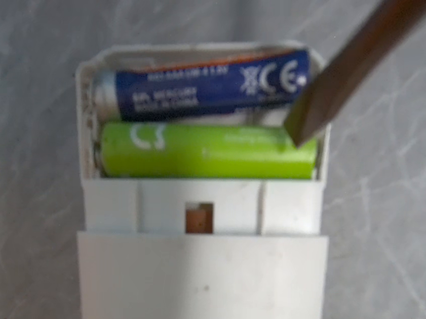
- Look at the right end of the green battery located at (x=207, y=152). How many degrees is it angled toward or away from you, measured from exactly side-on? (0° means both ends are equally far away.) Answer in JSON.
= {"direction": "toward", "degrees": 1}
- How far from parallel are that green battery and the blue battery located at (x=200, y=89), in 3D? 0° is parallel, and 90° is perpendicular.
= 7 deg.
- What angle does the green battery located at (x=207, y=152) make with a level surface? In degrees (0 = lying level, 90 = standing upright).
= 14 deg.
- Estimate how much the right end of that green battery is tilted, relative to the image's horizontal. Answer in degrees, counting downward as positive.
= 2
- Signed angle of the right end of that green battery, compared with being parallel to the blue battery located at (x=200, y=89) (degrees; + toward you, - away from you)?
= -3
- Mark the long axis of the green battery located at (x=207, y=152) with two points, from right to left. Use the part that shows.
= (x=316, y=156) and (x=99, y=148)
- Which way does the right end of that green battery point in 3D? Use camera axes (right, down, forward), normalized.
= x=1.00, y=0.04, z=0.00
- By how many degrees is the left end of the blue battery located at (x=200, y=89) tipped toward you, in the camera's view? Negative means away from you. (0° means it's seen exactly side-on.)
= -4
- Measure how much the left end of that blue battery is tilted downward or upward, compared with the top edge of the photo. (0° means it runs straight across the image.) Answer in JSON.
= {"direction": "down", "degrees": 6}
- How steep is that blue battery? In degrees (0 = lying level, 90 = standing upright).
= 10 deg.
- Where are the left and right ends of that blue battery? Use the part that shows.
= (x=93, y=101) and (x=309, y=77)
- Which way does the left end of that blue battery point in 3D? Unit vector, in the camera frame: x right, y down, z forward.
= x=-1.00, y=0.07, z=0.05
